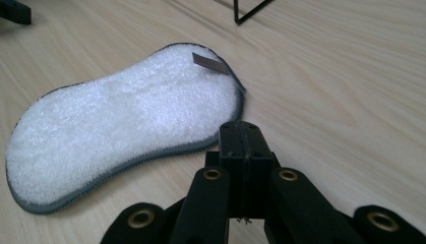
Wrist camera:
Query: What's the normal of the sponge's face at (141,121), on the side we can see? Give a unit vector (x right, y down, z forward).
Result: [-0.04, -0.49, -0.87]
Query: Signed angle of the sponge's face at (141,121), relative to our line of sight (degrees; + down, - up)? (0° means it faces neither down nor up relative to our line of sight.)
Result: -31
